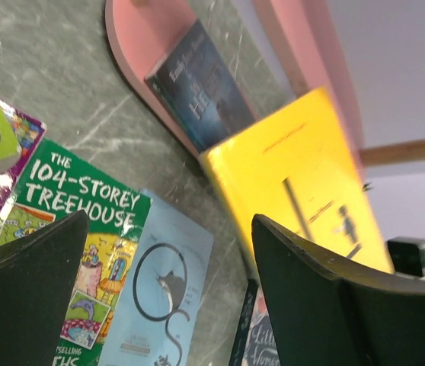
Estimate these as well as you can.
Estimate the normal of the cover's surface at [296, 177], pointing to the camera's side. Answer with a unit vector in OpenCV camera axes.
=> (0.54, -0.06, -0.84)
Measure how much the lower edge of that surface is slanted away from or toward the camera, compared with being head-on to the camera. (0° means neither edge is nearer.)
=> toward by 6 deg
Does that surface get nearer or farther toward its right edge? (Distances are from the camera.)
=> farther
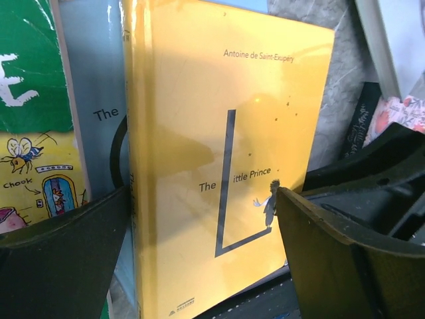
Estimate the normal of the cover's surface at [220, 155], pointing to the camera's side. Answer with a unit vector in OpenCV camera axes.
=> (0.57, 0.32, -0.75)
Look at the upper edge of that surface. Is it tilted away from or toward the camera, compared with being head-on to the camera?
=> toward
